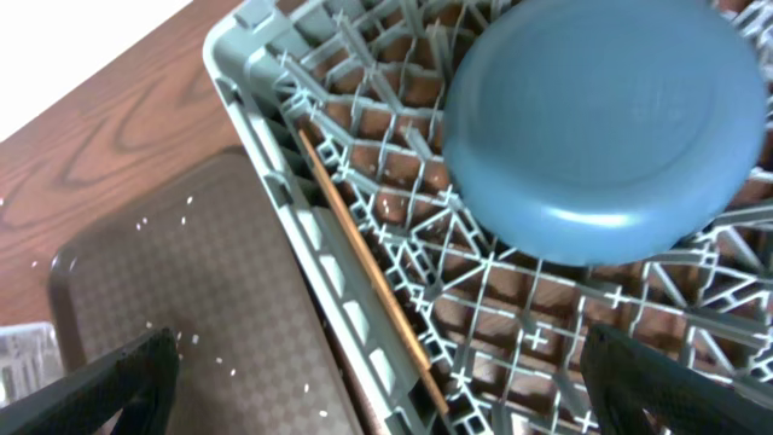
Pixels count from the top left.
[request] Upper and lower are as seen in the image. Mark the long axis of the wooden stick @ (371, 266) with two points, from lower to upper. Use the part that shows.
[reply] (448, 411) and (299, 132)
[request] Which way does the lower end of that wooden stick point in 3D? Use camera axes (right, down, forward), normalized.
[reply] [0.48, 0.85, -0.23]
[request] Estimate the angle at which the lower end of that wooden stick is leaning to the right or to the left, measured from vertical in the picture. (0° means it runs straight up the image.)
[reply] 28° to the right
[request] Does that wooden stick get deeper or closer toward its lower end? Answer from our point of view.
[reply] Closer
